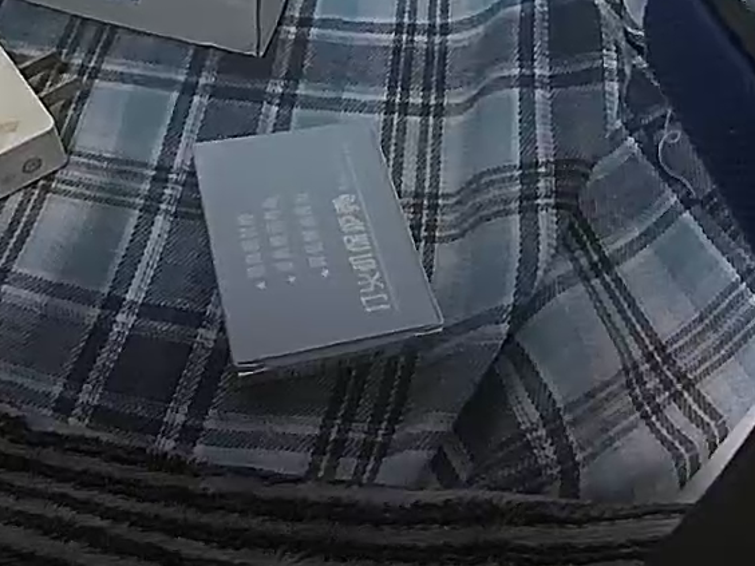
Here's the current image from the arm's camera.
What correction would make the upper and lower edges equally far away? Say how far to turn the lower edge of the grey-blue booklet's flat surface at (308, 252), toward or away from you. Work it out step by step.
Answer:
Normal (right, down, forward): x=0.07, y=-0.39, z=-0.92
Result: Turn it away from me by 25°.
